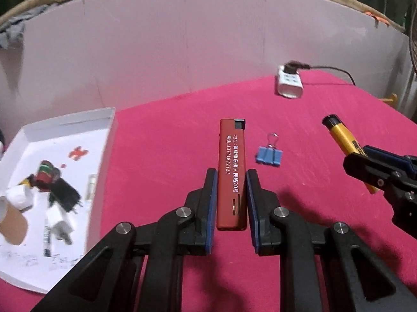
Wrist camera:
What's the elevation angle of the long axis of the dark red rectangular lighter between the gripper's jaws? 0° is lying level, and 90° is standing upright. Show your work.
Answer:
Ends: upper (232,118); lower (230,230)
Axis, lower to upper (right, down, forward): (0.08, -0.84, 0.54)
Up: (-0.06, -0.70, -0.71)
Result: 12°
